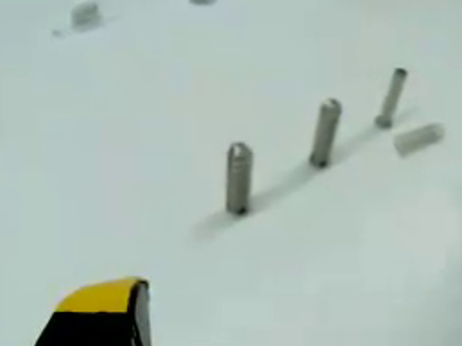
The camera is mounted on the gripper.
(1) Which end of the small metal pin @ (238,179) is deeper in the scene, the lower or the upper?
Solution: Lower.
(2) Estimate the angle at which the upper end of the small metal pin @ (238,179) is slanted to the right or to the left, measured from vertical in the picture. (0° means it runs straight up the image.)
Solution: 3° right.
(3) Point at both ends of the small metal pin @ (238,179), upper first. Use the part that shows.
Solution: (241,144) and (237,214)
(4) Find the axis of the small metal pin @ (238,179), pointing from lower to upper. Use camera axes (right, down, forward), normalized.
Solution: (0.03, -0.68, -0.73)
